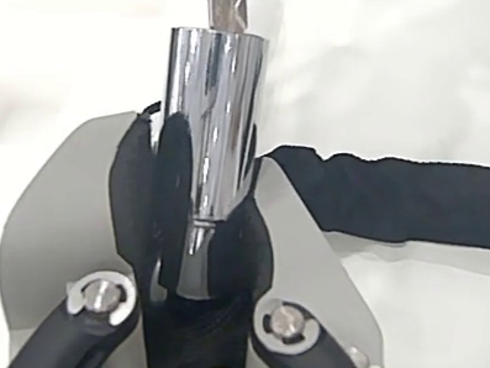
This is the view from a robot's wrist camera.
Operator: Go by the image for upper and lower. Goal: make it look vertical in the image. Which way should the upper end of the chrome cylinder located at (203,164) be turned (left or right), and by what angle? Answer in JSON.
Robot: {"turn": "left", "degrees": 5}
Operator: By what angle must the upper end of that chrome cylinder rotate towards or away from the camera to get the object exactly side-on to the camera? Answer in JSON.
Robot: {"turn": "away", "degrees": 5}
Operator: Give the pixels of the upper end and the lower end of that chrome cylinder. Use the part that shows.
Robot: (215,29) and (190,298)
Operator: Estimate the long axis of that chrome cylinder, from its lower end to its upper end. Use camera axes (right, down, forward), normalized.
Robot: [0.10, -0.99, -0.10]
